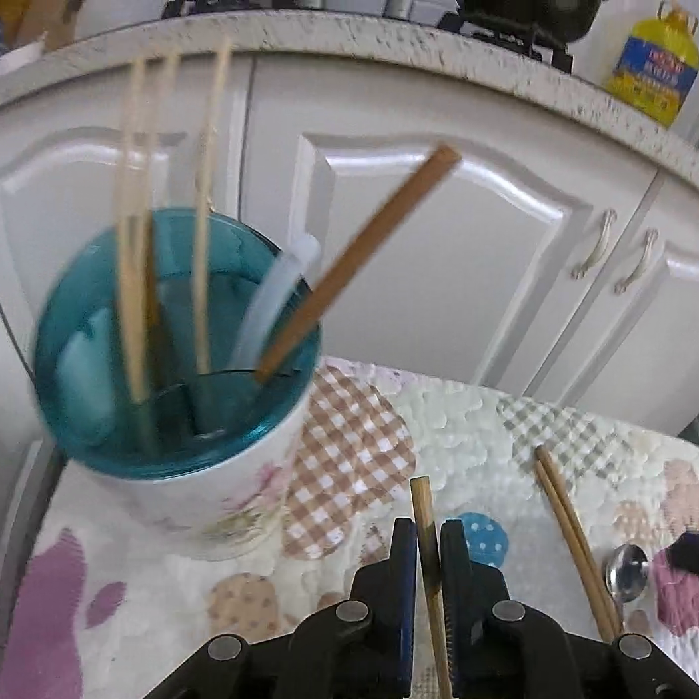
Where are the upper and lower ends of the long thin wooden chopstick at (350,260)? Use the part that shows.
(455,150) and (258,381)
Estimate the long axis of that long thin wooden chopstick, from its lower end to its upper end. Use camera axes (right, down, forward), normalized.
x=0.62, y=-0.76, z=-0.22
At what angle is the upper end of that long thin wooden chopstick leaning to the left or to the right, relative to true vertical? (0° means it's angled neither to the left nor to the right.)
Right by 33°.
